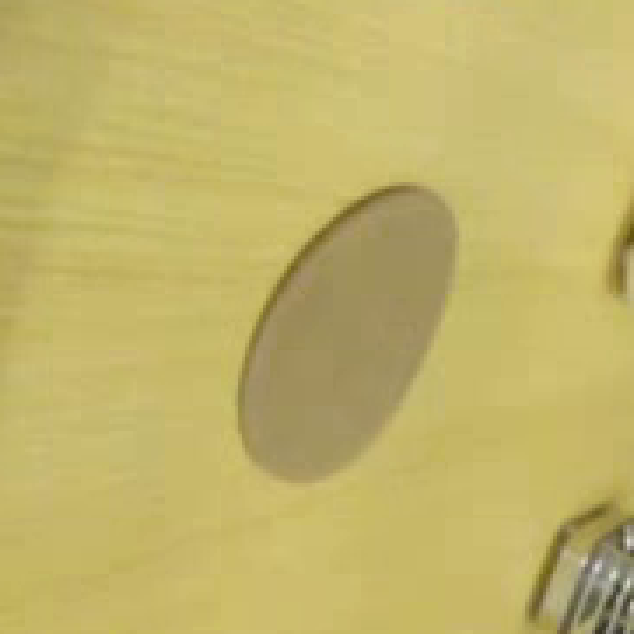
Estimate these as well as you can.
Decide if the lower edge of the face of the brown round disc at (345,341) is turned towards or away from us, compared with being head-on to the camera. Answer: Away.
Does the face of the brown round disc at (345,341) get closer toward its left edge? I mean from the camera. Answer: Yes.
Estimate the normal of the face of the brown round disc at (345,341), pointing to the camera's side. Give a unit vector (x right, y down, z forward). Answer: (0.74, 0.42, -0.53)
